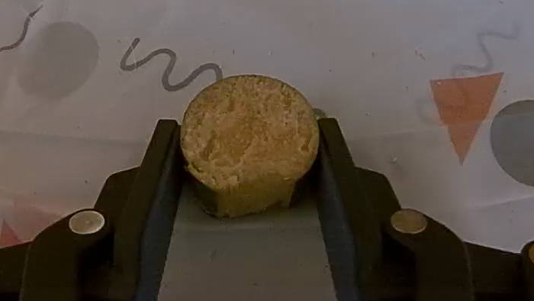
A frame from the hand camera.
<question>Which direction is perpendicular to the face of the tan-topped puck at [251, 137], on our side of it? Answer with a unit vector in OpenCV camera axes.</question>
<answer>(0.01, -0.36, -0.93)</answer>
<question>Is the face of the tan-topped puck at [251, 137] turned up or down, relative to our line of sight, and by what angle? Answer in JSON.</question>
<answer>{"direction": "up", "degrees": 23}</answer>
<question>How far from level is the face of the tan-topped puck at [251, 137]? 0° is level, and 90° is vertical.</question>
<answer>4°</answer>
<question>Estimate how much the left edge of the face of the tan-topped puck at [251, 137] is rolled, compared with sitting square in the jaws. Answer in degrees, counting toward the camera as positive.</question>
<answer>-2</answer>
